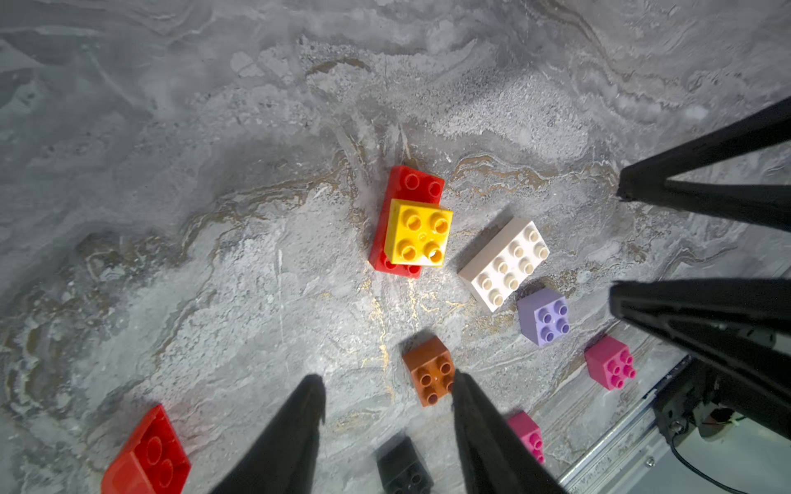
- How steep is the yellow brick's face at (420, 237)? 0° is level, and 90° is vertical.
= 5 degrees
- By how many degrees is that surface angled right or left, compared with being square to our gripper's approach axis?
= right by 12 degrees
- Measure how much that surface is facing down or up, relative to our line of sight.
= down by 12 degrees
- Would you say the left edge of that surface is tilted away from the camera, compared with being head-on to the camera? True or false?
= false
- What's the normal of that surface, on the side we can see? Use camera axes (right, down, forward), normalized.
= (0.22, 0.23, -0.95)
